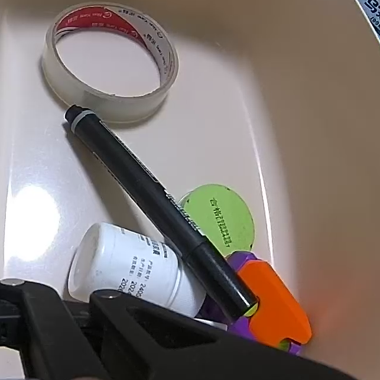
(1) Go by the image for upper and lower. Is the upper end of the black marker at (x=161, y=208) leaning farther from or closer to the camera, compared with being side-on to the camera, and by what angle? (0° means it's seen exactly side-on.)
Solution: 21° farther.
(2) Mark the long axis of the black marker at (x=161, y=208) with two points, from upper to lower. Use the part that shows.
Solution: (x=69, y=107) and (x=245, y=313)
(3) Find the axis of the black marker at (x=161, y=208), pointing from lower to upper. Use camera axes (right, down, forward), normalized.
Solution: (-0.66, -0.69, 0.30)
